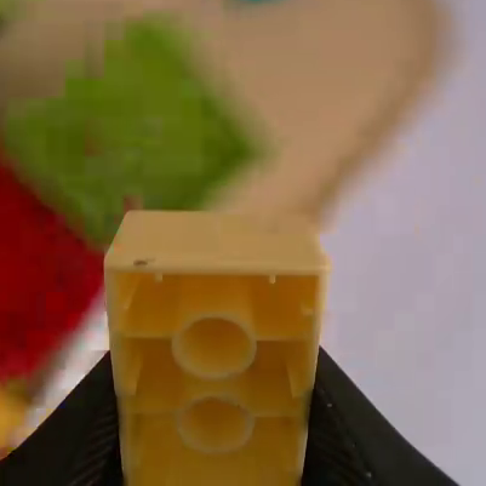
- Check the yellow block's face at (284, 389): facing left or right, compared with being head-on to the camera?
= right
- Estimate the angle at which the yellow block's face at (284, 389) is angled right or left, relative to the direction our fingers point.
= right by 1°
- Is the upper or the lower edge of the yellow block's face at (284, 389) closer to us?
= upper
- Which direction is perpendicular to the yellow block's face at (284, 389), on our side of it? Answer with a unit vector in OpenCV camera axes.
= [0.07, 0.36, -0.93]
